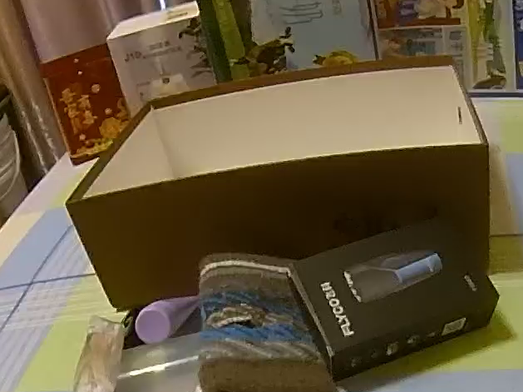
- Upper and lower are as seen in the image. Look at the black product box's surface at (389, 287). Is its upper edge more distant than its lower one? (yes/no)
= Yes.
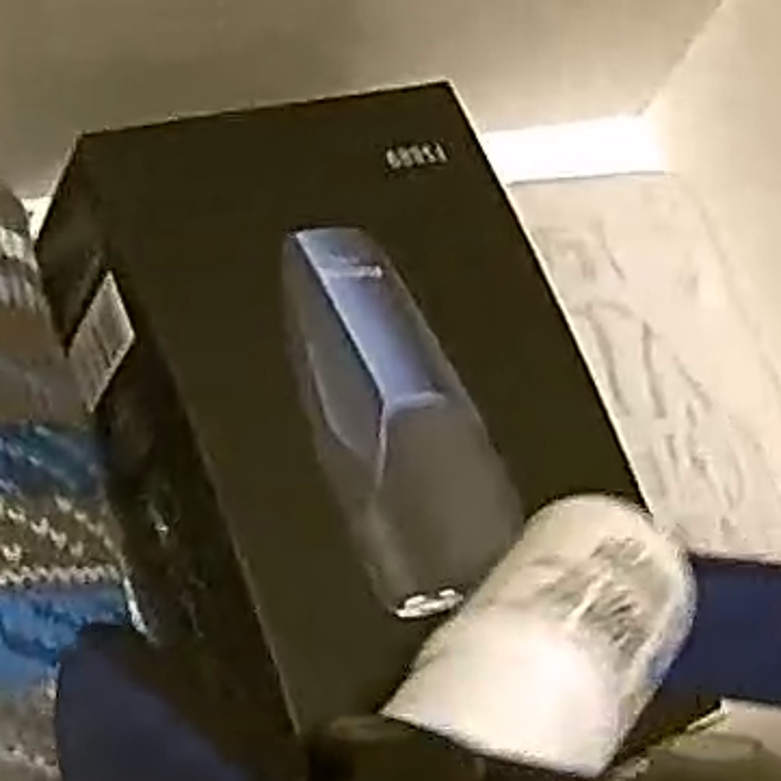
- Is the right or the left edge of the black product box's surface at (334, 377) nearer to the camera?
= Left.
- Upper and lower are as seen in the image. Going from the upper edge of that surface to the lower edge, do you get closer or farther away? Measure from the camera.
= Closer.
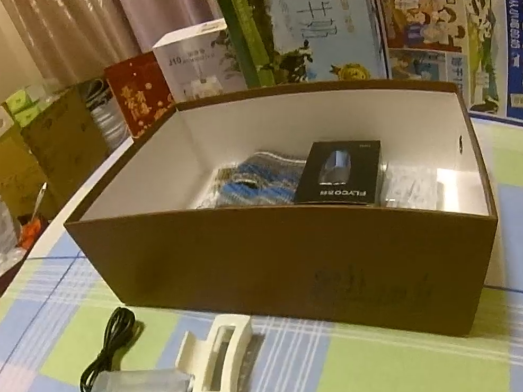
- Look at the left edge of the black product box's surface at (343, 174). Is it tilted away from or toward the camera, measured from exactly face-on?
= Away.
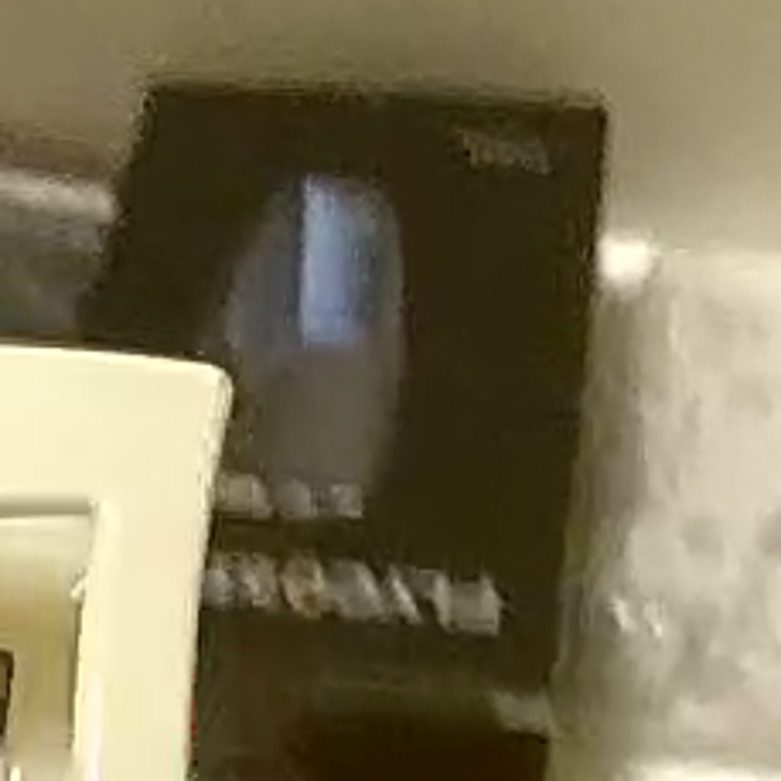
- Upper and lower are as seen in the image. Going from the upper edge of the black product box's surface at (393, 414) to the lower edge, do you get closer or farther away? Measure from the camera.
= Closer.
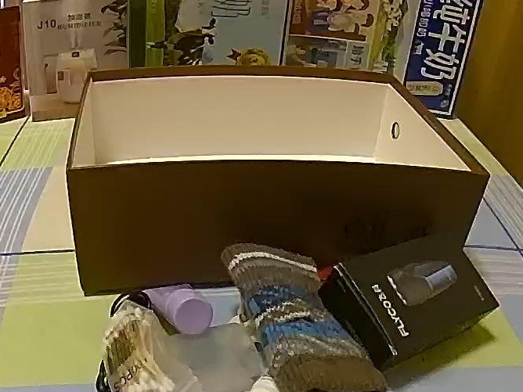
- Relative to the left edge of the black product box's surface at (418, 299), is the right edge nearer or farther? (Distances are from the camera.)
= Farther.
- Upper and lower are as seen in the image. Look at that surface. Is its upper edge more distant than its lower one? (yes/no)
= Yes.
